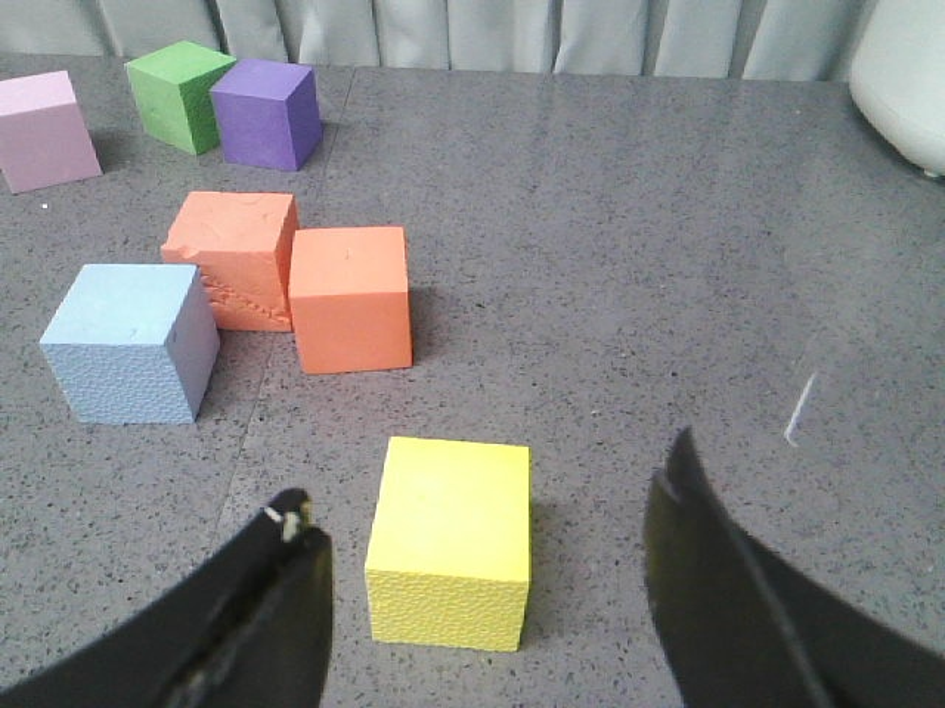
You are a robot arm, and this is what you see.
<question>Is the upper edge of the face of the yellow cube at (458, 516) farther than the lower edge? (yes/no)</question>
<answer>yes</answer>
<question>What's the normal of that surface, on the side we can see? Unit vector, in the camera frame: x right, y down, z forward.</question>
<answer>x=0.03, y=-0.71, z=-0.70</answer>
